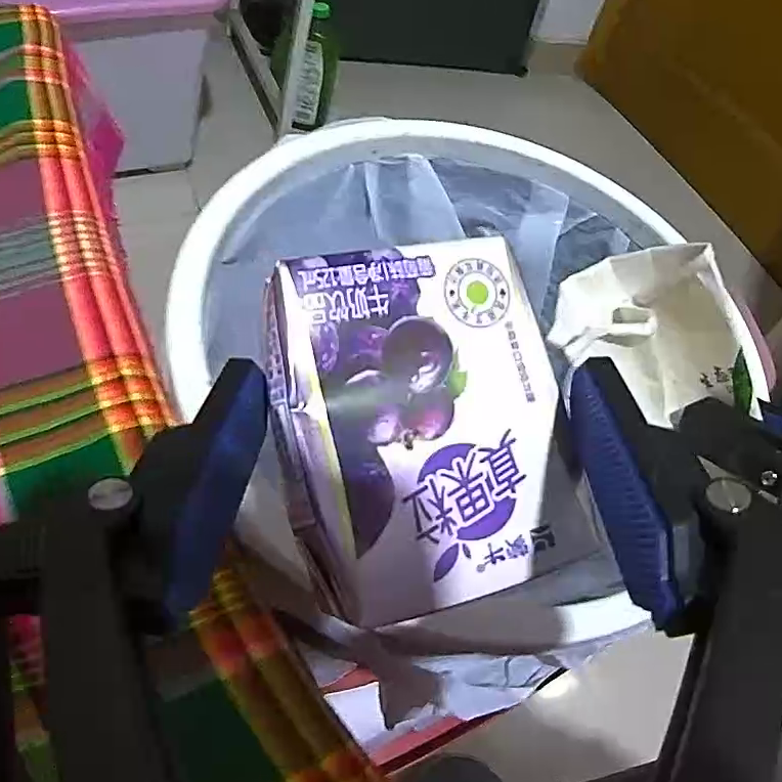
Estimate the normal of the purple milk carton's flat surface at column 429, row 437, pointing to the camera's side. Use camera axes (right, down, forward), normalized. [0.18, -0.06, -0.98]
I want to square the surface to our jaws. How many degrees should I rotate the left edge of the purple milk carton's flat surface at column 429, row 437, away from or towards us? turn it 12 degrees away from us
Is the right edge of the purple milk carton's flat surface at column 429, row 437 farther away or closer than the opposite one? farther away
